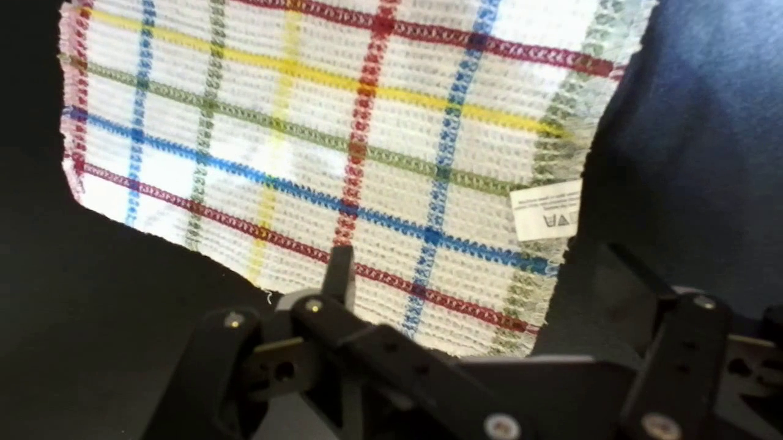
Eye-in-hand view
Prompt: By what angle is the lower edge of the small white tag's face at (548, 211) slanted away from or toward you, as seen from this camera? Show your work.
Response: Normal (right, down, forward): x=-0.40, y=0.10, z=-0.91
Result: away from me by 5°

